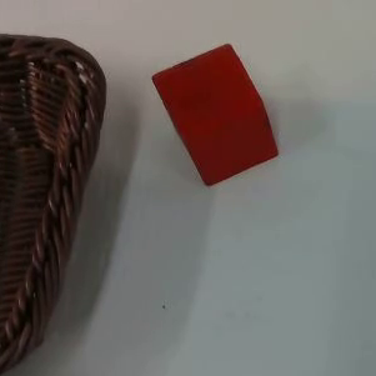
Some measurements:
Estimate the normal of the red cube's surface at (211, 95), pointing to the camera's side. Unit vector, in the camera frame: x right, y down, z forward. [-0.23, -0.49, -0.84]
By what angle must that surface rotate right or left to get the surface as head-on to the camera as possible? turn it right by 14°
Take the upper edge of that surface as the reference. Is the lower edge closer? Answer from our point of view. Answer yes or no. yes
